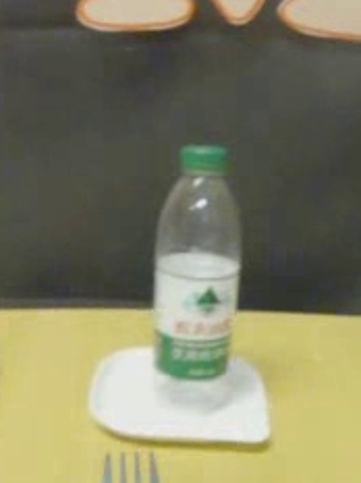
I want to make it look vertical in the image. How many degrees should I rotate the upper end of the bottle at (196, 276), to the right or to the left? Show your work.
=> Ends: upper (200, 145); lower (190, 409)
Result: Turn it to the left by 2 deg
